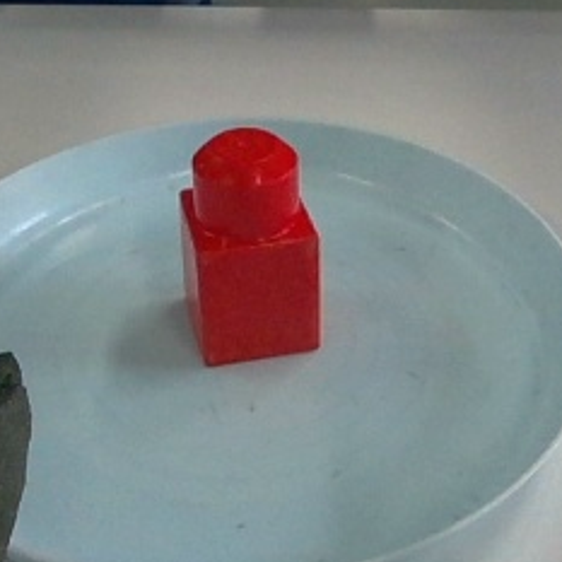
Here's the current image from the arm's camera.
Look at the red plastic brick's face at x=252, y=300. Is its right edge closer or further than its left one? further
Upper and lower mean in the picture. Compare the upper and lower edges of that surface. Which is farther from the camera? the lower edge
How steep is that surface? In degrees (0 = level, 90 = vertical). 89°
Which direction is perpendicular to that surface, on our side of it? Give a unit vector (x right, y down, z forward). (0.21, 0.62, -0.76)
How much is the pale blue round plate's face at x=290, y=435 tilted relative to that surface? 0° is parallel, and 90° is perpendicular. 89°
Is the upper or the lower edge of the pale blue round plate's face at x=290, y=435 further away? the upper edge
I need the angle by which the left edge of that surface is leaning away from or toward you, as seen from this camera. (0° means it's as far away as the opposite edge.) away from me by 1°
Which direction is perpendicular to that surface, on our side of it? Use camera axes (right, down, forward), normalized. (-0.02, -0.75, -0.66)
